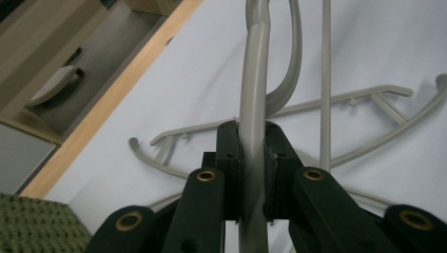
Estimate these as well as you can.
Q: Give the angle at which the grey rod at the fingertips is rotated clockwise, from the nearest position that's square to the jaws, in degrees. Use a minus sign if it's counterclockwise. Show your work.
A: Ends: upper (255, 1); lower (251, 252)
Axis, lower to upper (right, down, forward): [0.04, -0.98, 0.21]
Fingers: [0.00, -0.30, 0.95]
Result: 3
